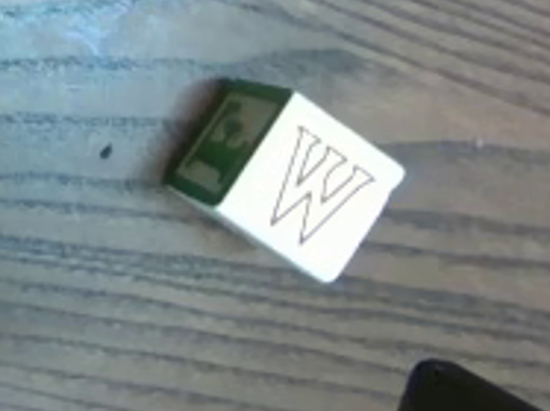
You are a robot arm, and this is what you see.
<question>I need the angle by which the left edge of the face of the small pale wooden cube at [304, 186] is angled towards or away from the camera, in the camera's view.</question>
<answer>29 degrees towards the camera</answer>
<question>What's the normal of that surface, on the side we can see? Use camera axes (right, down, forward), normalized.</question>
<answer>x=0.45, y=0.19, z=-0.87</answer>
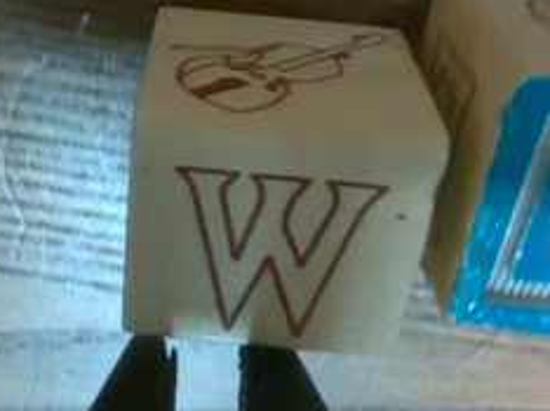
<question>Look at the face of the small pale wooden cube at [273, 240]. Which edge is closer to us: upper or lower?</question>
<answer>the upper edge</answer>
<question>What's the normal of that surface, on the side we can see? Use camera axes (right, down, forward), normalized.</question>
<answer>x=0.03, y=0.54, z=-0.84</answer>
